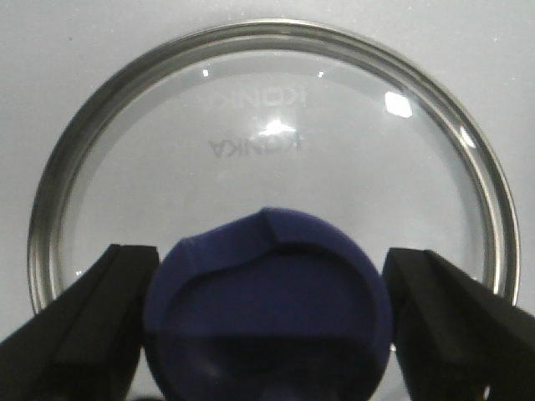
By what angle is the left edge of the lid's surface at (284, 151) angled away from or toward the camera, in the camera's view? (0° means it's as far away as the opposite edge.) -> 0 degrees
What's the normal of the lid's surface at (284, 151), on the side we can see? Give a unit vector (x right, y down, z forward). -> x=-0.03, y=0.13, z=-0.99
